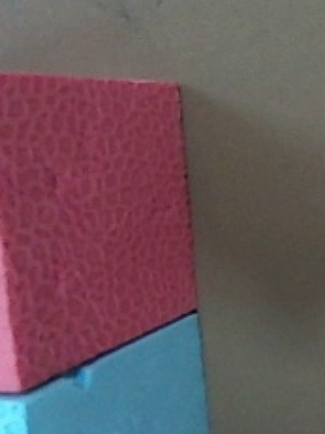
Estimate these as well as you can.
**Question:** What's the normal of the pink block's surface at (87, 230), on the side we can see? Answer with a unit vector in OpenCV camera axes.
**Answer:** x=0.85, y=-0.01, z=-0.52

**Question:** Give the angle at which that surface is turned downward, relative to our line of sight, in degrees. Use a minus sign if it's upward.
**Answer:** 0

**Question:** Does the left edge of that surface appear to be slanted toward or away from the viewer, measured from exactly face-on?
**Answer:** Toward the viewer

